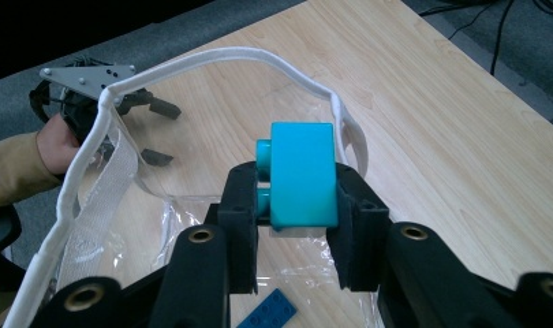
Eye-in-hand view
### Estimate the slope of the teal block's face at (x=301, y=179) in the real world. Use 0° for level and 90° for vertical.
5°

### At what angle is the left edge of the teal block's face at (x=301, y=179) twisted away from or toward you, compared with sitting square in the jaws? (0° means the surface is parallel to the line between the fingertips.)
3° away

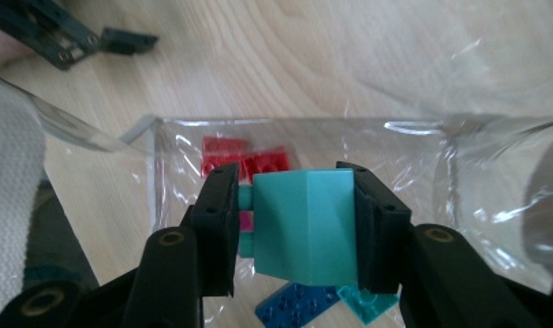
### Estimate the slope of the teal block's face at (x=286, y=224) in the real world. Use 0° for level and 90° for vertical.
30°

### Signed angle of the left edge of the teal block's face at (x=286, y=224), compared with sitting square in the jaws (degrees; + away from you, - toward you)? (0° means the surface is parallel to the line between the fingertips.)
37

